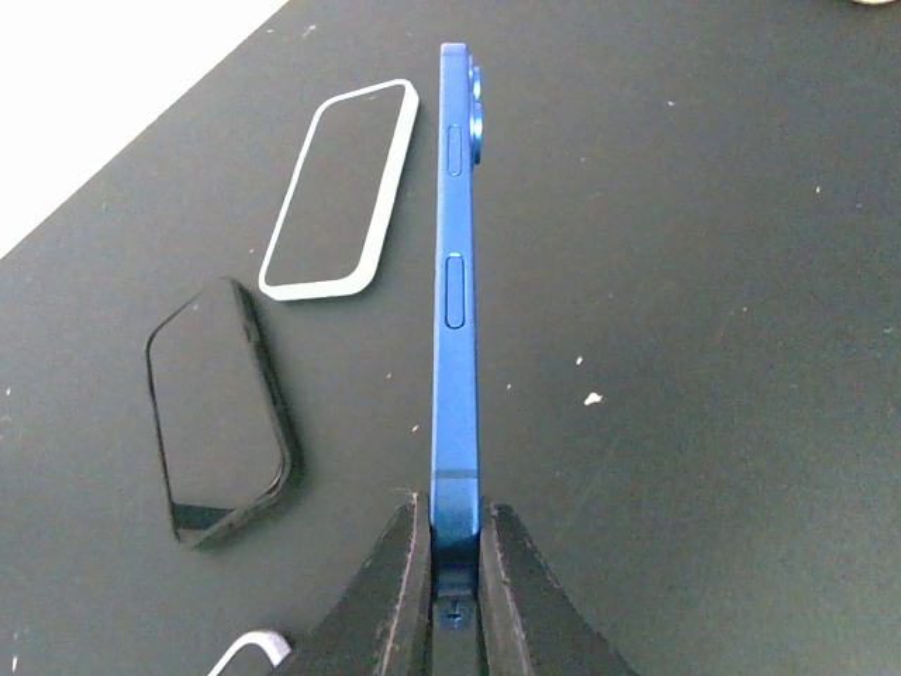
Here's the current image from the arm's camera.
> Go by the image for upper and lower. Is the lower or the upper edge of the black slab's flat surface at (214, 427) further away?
upper
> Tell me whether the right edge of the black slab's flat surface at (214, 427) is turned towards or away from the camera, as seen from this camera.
towards
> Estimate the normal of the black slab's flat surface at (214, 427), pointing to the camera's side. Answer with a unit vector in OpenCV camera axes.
(-0.42, -0.40, -0.82)
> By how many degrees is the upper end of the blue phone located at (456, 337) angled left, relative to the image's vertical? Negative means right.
-1
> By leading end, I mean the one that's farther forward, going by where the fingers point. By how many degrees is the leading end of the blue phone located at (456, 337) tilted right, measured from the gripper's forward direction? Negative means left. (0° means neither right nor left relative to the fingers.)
1
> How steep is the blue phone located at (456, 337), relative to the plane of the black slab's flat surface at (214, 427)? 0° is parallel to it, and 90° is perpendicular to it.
5°
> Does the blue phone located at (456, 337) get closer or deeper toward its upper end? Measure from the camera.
deeper
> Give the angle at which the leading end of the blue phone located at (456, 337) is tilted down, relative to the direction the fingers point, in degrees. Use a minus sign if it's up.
-34
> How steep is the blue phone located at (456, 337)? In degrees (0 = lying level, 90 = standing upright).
4°
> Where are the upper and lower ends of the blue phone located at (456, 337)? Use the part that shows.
(461, 44) and (450, 627)
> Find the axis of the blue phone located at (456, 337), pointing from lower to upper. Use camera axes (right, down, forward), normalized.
(0.02, -0.85, 0.52)
